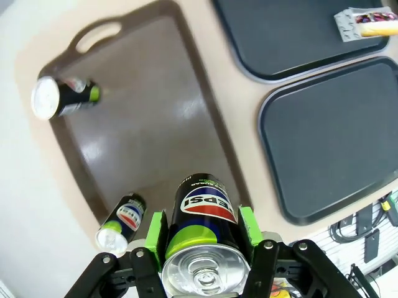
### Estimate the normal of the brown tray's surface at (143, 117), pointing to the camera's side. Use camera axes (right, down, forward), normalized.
x=-0.04, y=0.27, z=-0.96

